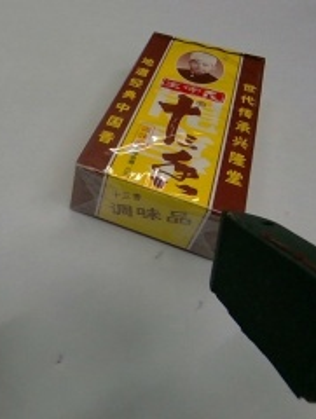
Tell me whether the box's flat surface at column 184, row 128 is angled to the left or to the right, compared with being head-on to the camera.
Right

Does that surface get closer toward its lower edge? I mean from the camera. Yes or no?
Yes

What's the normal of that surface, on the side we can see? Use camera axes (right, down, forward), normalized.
[0.26, -0.64, -0.72]

